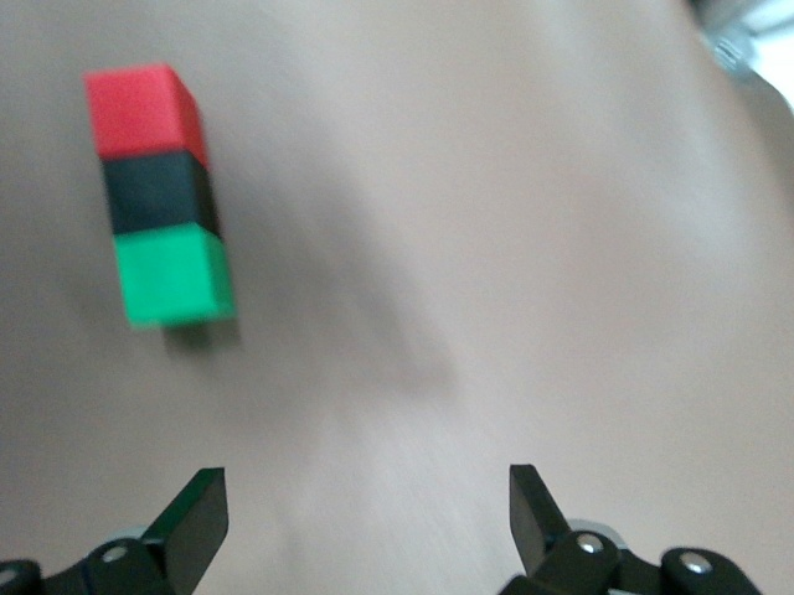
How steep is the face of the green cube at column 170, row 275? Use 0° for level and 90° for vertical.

2 degrees.

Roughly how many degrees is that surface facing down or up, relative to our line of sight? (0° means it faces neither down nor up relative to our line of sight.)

4 degrees up.

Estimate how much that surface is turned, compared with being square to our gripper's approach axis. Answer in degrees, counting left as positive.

-6

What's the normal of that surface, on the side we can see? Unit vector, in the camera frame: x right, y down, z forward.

x=0.10, y=-0.02, z=-0.99

